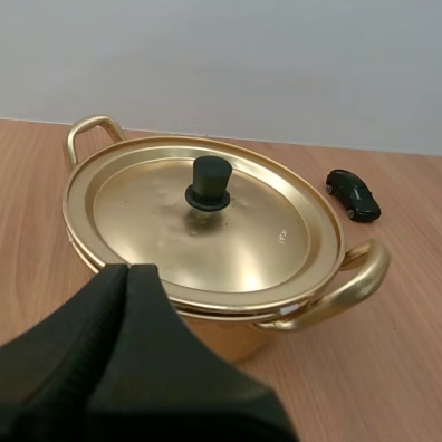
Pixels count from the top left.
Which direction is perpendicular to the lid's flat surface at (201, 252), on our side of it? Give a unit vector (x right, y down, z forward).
(0.20, -0.79, -0.58)
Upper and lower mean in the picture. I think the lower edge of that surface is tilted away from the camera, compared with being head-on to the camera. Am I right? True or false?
false
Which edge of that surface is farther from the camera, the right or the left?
right
